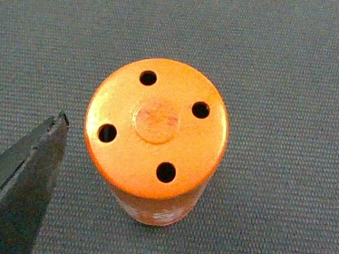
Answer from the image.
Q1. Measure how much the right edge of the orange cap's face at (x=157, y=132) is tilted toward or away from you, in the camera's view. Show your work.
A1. Normal (right, down, forward): (0.07, -0.36, -0.93)
Result: away by 3 degrees

